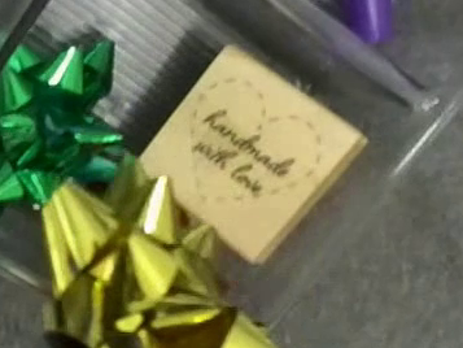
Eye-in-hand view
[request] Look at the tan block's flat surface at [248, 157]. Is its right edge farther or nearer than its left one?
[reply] nearer
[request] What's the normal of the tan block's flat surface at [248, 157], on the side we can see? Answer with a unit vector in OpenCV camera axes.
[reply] x=-0.17, y=-0.07, z=-0.98
